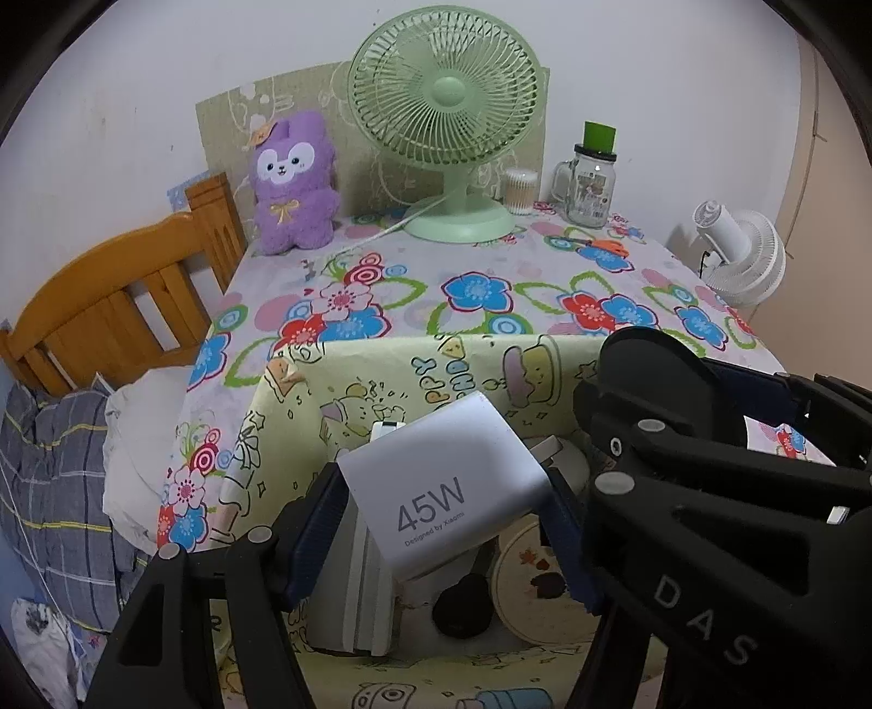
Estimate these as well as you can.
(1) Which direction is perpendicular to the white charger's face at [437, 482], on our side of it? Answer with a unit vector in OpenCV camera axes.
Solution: [-0.01, -0.65, -0.76]
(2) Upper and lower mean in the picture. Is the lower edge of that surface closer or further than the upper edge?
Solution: closer
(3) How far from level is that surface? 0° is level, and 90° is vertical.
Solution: 5 degrees
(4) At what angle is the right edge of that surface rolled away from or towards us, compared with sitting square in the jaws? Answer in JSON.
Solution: {"direction": "towards", "degrees": 1}
